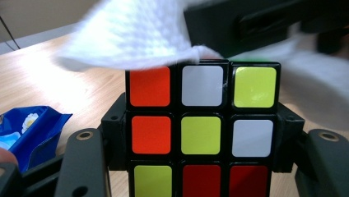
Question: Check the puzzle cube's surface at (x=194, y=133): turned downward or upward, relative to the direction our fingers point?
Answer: upward

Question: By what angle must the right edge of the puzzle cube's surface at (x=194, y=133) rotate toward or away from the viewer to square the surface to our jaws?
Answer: turn it 1° away from the viewer

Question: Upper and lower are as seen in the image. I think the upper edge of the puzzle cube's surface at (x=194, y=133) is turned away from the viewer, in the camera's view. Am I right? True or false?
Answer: false

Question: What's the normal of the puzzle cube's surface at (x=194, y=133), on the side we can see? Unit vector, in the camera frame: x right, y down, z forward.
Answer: x=-0.02, y=0.13, z=-0.99

